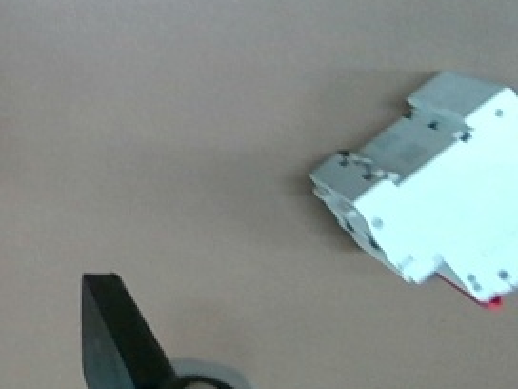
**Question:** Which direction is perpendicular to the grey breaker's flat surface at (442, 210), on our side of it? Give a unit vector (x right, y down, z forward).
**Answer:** (0.40, 0.33, -0.86)

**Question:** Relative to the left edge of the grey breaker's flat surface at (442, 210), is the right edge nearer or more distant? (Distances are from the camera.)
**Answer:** More distant

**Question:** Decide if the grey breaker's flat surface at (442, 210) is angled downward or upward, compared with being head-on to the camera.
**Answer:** Down

